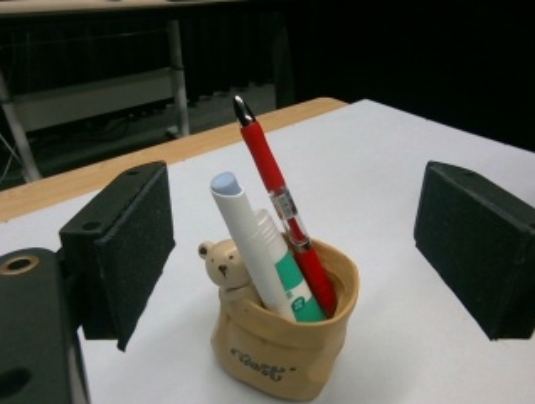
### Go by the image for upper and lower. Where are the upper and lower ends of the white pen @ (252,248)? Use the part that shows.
(219,174) and (286,324)

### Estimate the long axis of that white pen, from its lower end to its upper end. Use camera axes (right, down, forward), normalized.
x=-0.28, y=-0.75, z=-0.59

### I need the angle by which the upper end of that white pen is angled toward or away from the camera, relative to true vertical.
Toward by 4°.

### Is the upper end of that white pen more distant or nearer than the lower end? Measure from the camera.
Nearer.

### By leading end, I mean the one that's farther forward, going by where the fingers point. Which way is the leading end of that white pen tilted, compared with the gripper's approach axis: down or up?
Down.

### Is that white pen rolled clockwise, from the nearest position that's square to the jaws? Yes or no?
No.

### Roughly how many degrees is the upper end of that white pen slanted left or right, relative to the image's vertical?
Left by 24°.

